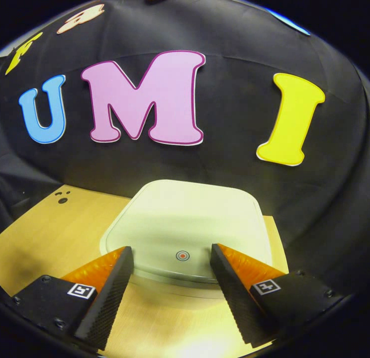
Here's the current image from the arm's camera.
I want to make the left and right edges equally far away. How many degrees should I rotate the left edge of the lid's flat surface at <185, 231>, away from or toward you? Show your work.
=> Normal (right, down, forward): [0.01, -0.86, -0.51]
Result: Turn it away from me by 2°
